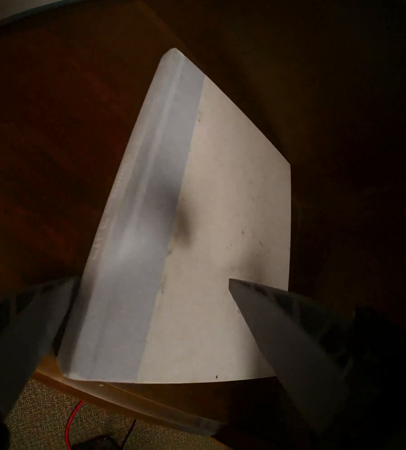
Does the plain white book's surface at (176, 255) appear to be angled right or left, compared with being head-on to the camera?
Right
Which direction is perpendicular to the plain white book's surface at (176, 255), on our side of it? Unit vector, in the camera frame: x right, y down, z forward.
x=0.70, y=-0.17, z=-0.69
